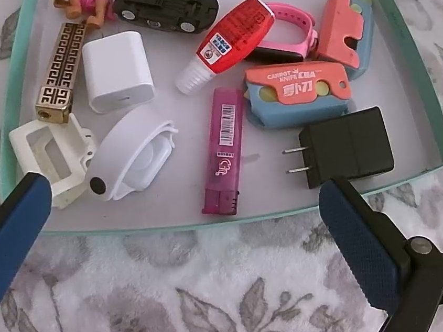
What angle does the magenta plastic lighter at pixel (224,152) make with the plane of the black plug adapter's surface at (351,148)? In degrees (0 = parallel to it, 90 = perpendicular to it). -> 1°
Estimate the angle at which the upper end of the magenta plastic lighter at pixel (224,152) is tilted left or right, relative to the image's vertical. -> 2° right
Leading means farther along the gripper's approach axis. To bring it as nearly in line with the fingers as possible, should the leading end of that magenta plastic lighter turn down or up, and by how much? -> turn it 50° down
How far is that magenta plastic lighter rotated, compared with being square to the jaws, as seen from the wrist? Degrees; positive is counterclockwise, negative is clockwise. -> -5
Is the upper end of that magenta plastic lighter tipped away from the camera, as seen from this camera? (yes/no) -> yes
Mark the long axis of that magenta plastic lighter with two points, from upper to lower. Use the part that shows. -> (225,87) and (221,215)
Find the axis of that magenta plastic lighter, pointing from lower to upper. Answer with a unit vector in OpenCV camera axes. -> x=0.03, y=-0.98, z=0.17
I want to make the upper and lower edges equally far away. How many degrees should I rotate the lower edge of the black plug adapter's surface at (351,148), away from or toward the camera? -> turn it 12° away from the camera
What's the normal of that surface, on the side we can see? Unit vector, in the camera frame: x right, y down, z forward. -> x=-0.05, y=-0.15, z=-0.99
